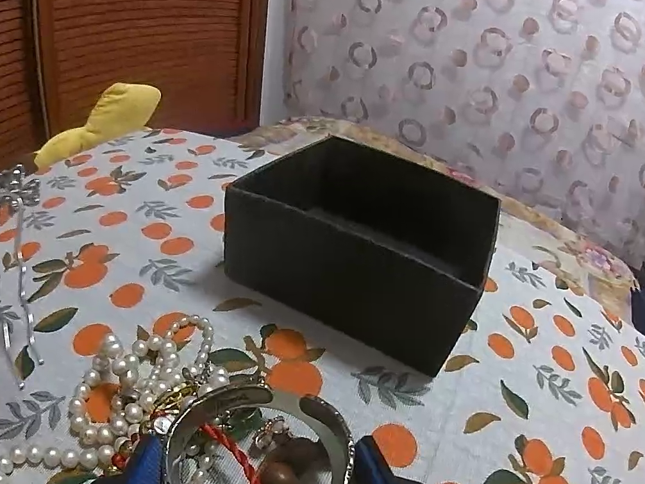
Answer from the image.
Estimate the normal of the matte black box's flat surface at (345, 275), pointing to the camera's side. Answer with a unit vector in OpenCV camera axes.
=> [-0.44, 0.42, -0.79]
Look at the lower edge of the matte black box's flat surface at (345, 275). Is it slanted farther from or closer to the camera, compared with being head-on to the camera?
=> Farther from the camera
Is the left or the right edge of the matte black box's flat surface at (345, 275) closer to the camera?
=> The right edge
